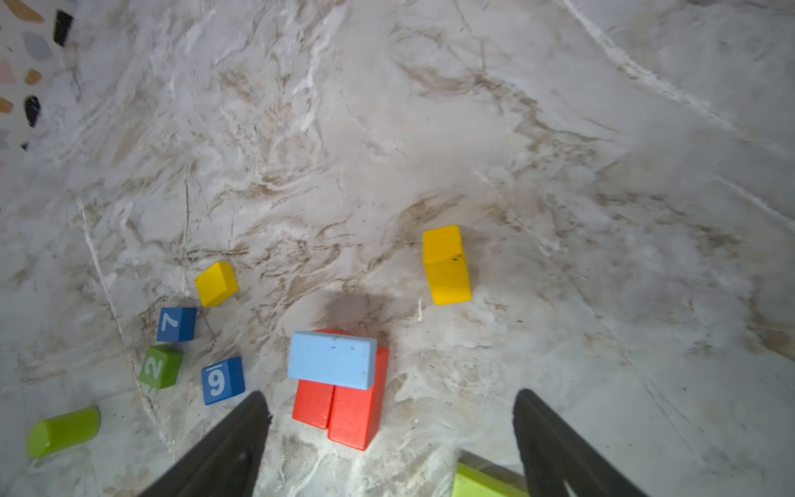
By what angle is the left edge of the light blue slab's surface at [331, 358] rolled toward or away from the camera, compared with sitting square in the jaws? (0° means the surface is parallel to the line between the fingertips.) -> Away from the camera by 16°.
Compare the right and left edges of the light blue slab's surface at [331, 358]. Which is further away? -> The left edge.
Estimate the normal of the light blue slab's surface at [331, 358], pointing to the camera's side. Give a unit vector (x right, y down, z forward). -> [-0.25, -0.19, -0.95]
